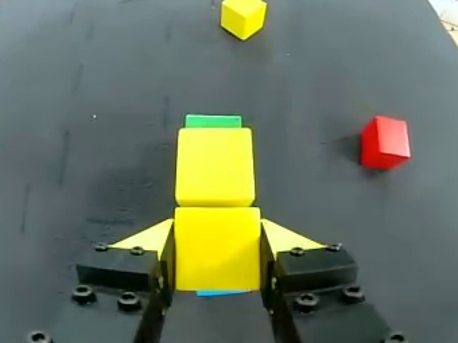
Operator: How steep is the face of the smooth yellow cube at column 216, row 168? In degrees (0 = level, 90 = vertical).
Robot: 2°.
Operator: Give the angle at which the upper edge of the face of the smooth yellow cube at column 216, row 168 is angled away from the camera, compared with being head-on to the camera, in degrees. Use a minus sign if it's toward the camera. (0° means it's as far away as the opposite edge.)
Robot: 18
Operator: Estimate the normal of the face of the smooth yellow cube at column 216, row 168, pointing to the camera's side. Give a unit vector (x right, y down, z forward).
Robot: [0.02, -0.29, -0.96]
